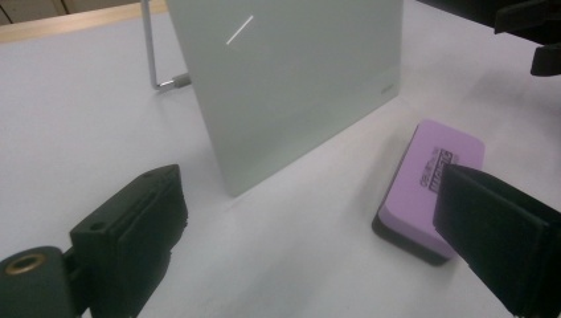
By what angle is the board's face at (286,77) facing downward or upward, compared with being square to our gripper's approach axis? Downward by 7°.
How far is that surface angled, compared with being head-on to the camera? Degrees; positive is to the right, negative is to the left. 43
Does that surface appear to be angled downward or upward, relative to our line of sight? Downward.
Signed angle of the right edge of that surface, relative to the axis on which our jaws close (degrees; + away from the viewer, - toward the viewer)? 41
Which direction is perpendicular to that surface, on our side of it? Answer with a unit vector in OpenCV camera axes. (0.66, 0.31, -0.68)
